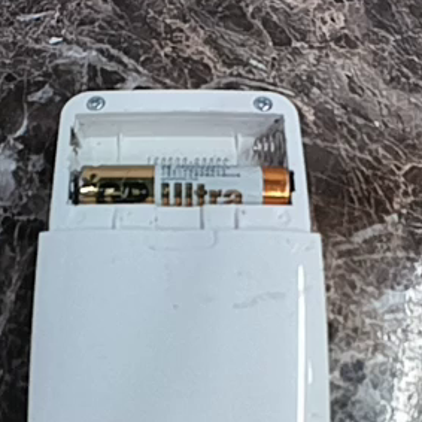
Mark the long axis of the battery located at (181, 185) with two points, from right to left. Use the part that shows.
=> (291, 185) and (72, 188)
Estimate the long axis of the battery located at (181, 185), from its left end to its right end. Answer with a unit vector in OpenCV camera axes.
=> [1.00, -0.01, 0.05]
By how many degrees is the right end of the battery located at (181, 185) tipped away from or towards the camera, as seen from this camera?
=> 0°
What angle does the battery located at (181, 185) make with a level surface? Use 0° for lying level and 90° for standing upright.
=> 1°
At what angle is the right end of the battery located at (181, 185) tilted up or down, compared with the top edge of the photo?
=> 1° up
